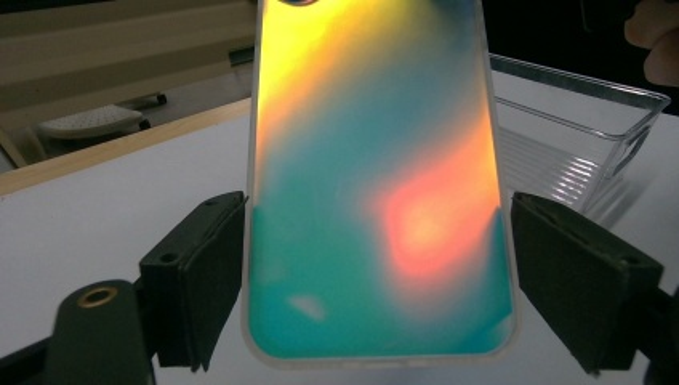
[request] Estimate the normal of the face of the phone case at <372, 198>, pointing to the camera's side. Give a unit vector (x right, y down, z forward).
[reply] x=-0.04, y=-0.27, z=-0.96
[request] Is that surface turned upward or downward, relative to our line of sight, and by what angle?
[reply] Up by 15°.
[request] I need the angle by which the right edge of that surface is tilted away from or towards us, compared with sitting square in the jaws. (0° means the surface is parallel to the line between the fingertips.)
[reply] Towards by 3°.
